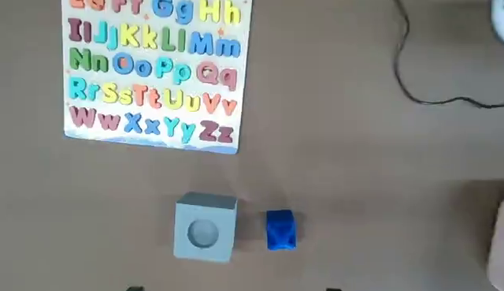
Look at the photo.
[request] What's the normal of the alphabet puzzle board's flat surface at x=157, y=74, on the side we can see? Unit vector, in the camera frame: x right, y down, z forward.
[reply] x=-0.03, y=0.06, z=-1.00
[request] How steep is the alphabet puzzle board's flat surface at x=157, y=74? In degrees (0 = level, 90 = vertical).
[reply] 1°
